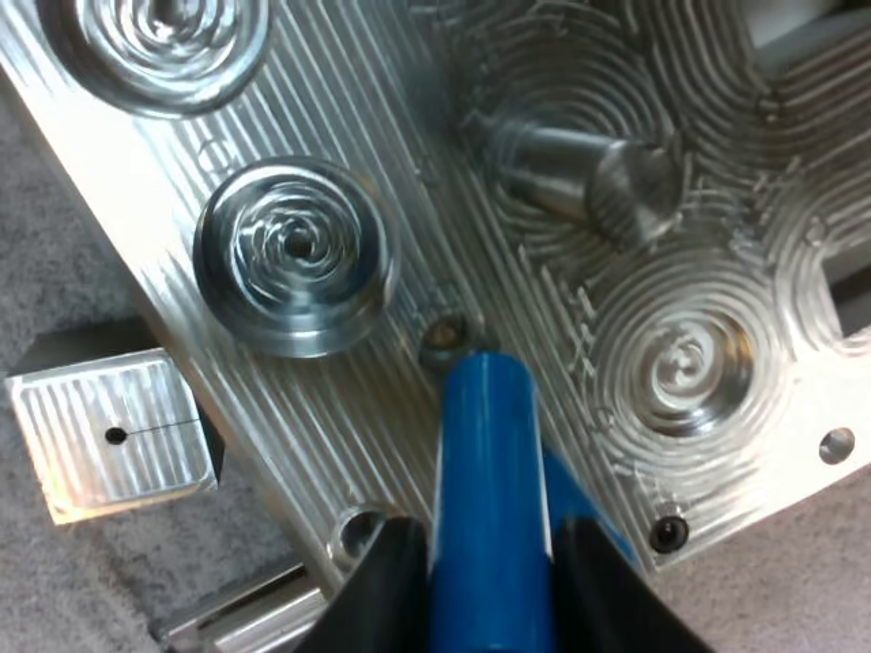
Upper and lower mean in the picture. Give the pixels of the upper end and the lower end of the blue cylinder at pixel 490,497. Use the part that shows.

483,353 and 498,652

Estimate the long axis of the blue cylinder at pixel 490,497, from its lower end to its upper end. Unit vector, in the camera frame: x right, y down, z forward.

[0.02, -0.52, 0.85]

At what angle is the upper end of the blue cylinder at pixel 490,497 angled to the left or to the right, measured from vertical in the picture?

3 degrees left

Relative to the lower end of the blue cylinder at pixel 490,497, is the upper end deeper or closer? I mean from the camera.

Deeper

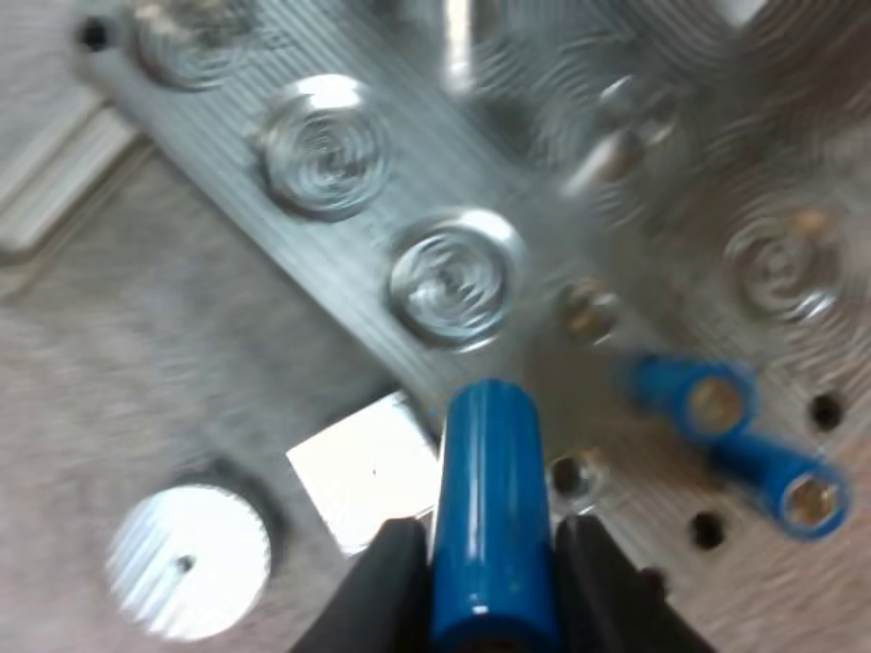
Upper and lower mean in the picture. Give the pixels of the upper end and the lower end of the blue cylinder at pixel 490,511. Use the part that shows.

489,380 and 492,651

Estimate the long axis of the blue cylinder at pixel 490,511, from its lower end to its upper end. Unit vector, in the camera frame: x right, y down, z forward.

[0.06, -0.36, 0.93]

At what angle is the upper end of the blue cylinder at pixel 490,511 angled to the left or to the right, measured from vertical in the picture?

1 degree left

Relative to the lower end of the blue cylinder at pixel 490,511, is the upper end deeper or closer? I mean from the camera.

Deeper

